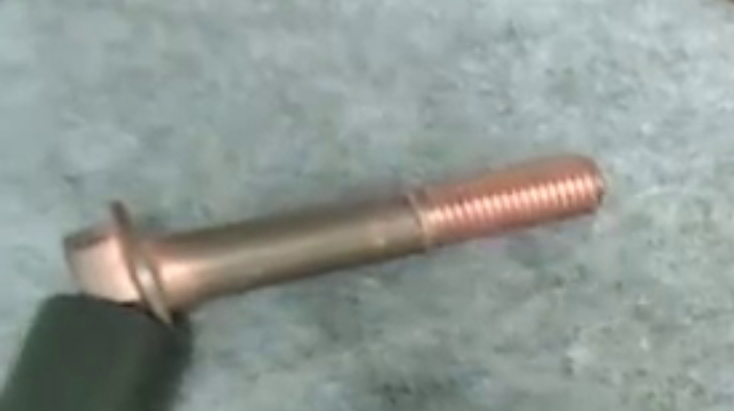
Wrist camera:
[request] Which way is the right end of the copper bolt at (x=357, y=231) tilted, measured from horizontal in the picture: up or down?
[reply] Up
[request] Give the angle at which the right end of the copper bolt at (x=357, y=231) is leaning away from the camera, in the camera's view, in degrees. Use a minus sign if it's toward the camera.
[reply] 11
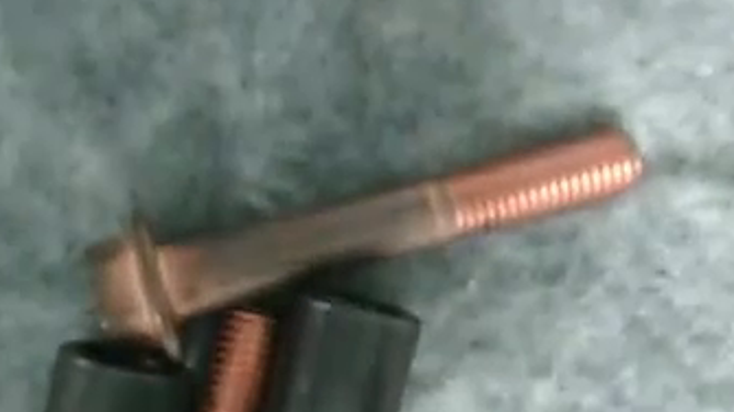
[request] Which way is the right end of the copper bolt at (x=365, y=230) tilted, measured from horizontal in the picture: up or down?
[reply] Up
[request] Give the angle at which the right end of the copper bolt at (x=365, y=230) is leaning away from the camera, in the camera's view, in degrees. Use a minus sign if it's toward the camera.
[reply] 10
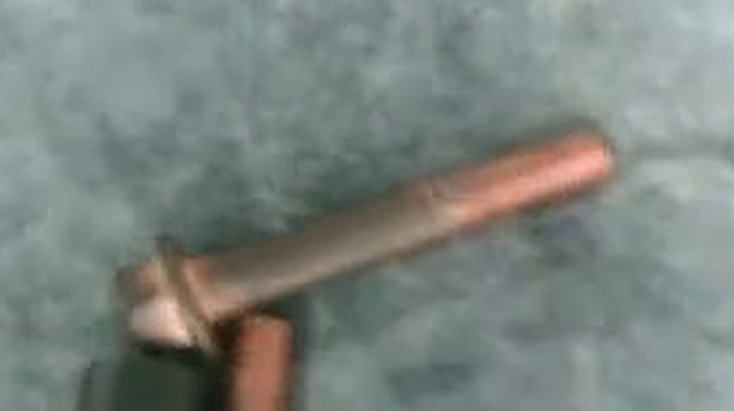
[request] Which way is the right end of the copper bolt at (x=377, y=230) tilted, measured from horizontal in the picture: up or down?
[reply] Up
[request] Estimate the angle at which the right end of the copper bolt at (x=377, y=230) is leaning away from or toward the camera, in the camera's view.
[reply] 6 degrees away
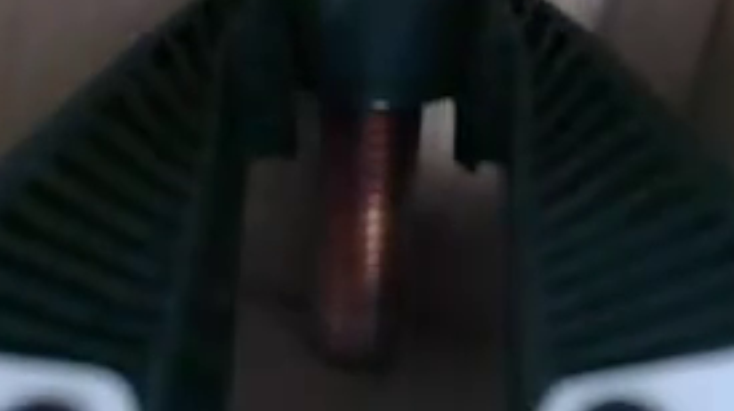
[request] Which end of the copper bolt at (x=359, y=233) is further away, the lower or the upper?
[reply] Lower
